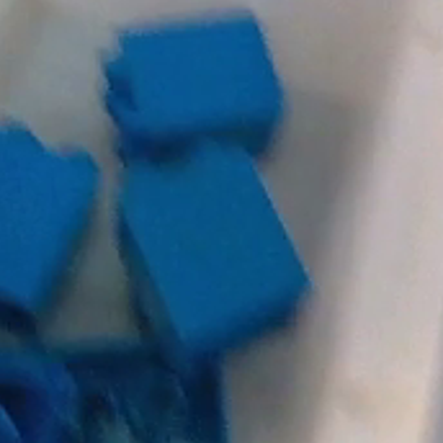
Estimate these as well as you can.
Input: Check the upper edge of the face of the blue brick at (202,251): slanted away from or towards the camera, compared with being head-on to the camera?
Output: away
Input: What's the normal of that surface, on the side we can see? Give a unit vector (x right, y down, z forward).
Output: [0.07, -0.41, -0.91]
